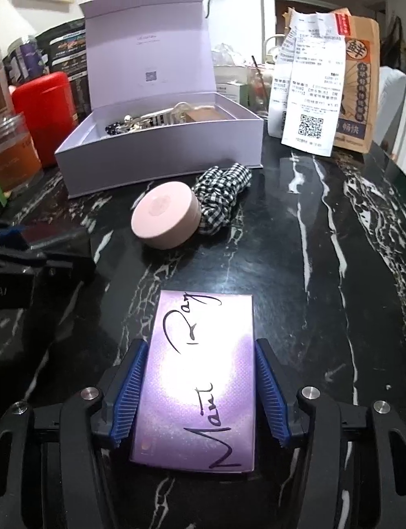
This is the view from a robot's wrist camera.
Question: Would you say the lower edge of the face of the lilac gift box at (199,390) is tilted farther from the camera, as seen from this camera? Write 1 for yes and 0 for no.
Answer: 0

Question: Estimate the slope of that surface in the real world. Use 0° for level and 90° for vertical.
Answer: 2°

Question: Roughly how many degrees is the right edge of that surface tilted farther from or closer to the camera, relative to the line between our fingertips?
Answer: closer to the camera by 1°

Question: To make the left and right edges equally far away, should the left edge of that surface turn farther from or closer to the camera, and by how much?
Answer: turn it closer to the camera by 1°

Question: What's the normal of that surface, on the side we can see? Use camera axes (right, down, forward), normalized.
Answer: (-0.01, -0.68, -0.73)

